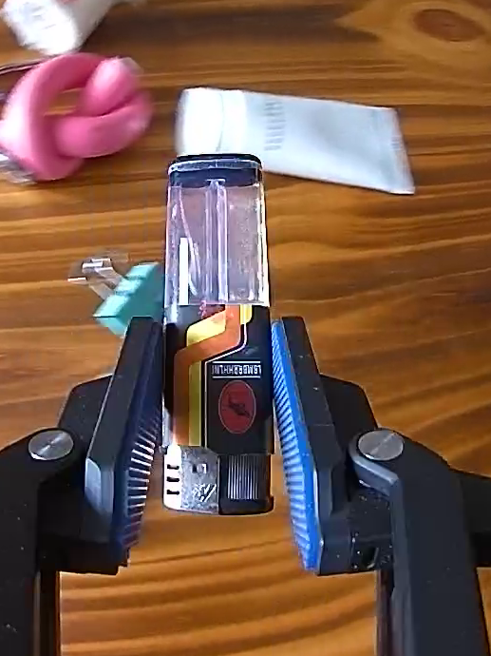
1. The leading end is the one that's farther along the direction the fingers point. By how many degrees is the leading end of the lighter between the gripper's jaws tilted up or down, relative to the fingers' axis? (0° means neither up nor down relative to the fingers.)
48 deg up
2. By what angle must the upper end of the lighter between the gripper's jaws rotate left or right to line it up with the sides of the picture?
turn it 2 deg right
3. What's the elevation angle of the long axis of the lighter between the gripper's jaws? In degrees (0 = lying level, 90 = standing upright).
3 deg
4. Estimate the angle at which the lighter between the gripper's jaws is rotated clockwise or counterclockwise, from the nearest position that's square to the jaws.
3 deg counterclockwise
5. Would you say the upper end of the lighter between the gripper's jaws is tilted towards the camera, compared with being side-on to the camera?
no
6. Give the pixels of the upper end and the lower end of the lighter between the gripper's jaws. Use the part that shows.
<209, 155> and <224, 514>
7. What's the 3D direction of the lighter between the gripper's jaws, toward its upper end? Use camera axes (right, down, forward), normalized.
(-0.06, -0.98, 0.21)
